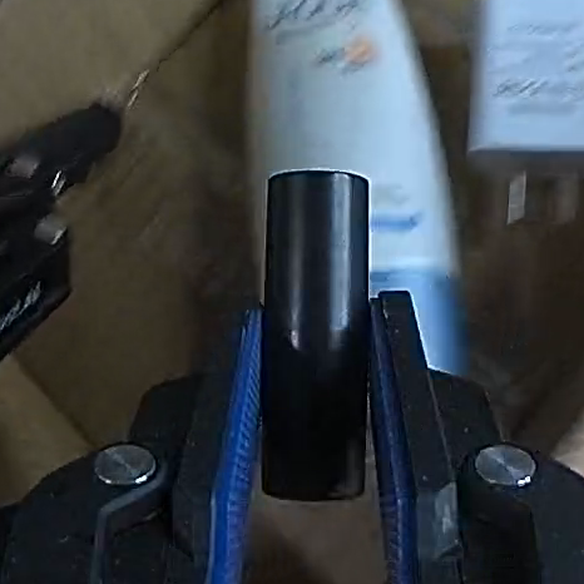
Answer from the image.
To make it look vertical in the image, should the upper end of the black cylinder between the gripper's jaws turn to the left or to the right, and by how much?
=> turn it 2 deg to the left
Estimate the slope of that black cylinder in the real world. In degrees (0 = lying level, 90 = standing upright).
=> 11 deg
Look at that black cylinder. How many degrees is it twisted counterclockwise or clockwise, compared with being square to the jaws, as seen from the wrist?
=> 2 deg clockwise
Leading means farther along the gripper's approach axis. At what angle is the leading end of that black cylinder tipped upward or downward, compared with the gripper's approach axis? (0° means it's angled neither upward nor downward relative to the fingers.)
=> 60 deg upward
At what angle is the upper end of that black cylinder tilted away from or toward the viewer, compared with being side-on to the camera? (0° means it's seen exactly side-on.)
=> 0 deg
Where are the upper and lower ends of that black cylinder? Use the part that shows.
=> [321, 172] and [311, 501]
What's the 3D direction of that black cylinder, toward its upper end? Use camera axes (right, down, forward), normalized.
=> [0.04, -1.00, 0.05]
